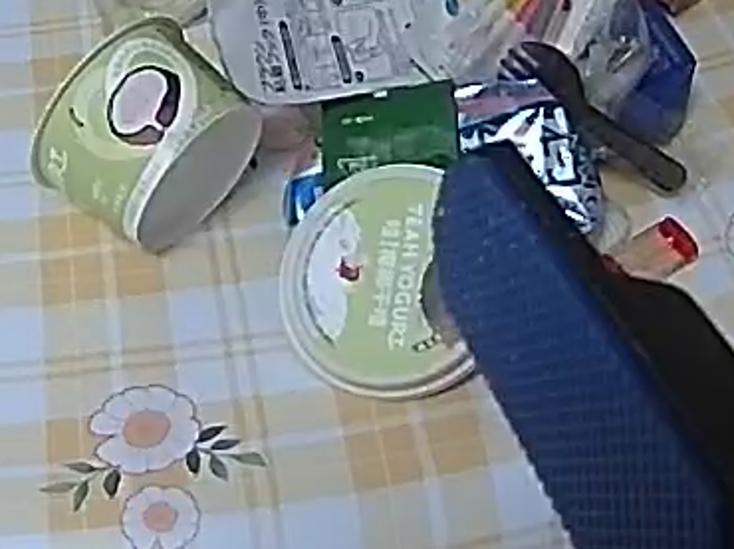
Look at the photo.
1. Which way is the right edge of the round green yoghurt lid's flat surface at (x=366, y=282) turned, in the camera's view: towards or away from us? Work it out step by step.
Normal (right, down, forward): [-0.15, -0.15, -0.98]
Result: Towards us.
